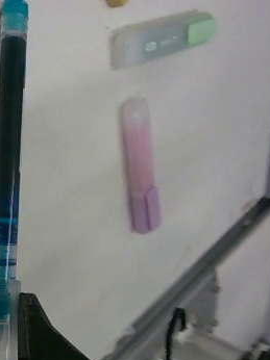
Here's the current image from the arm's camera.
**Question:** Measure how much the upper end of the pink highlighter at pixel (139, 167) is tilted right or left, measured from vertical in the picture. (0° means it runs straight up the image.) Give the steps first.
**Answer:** Ends: upper (131, 97); lower (147, 233)
Result: 7 deg left

